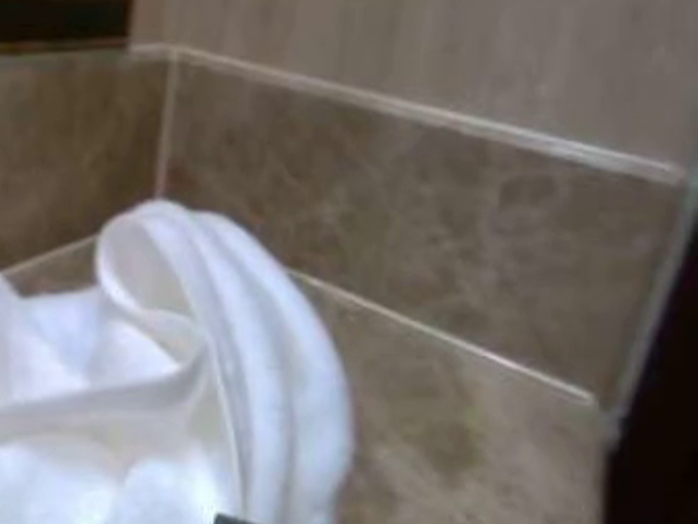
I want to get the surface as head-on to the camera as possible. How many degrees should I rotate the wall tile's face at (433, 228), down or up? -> turn it up by 5°
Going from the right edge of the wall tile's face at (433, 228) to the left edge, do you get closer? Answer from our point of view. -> no
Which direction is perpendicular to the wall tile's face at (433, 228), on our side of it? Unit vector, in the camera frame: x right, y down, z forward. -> x=-0.26, y=0.12, z=-0.96
